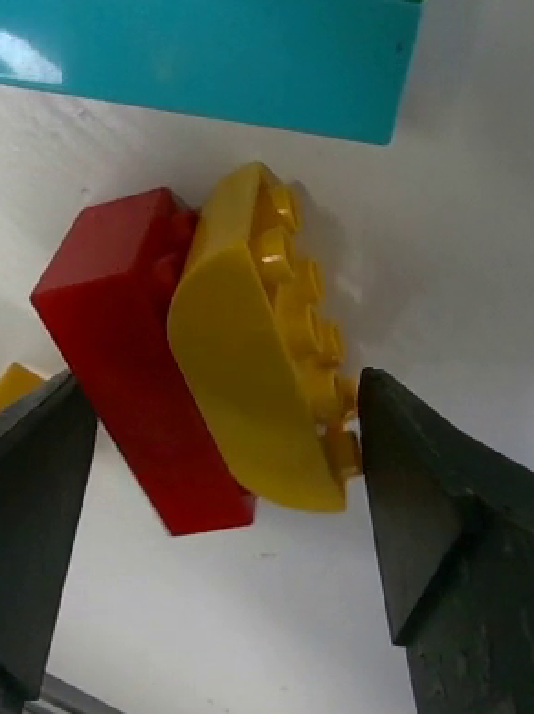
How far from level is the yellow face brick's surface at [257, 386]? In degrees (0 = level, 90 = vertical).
1°

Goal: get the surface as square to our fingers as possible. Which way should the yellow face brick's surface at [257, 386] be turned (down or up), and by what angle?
turn it down by 16°

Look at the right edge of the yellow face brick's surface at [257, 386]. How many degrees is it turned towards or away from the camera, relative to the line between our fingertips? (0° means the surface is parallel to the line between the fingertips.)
towards by 6°

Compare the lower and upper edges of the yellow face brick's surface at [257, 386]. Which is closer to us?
upper

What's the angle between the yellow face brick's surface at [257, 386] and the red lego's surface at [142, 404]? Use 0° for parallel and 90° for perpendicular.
0°

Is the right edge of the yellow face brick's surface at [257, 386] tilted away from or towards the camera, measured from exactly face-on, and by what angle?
towards by 8°

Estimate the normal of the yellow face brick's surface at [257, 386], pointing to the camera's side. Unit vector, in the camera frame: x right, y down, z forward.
[-0.09, 0.62, -0.78]

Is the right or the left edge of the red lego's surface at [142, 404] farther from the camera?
left

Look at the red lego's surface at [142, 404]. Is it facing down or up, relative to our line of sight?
down

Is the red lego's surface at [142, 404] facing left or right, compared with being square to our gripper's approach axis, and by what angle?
left by 6°

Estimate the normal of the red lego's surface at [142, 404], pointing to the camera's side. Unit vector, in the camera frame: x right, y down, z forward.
[-0.09, 0.63, -0.77]

